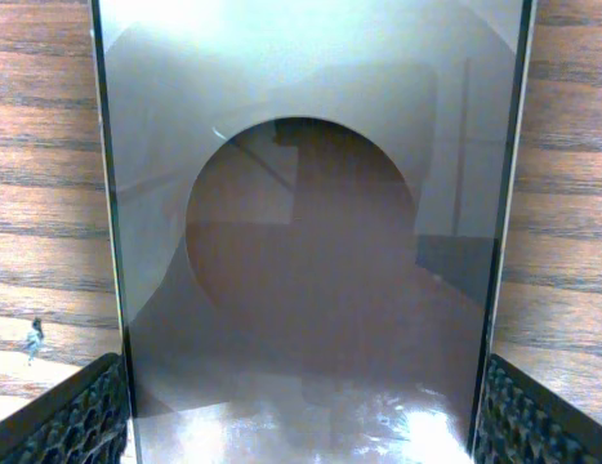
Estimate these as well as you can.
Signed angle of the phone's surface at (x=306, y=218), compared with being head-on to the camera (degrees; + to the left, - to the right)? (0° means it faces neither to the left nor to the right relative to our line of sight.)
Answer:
1
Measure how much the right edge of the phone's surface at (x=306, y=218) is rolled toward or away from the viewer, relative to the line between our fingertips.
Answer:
toward by 1°
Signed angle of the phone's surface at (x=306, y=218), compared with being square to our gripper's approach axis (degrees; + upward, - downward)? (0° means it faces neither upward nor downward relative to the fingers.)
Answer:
12
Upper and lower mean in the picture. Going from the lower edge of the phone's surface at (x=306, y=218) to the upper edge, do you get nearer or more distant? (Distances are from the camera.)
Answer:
nearer
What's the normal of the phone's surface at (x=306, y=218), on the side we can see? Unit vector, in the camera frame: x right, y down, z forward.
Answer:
[-0.02, 0.24, -0.97]
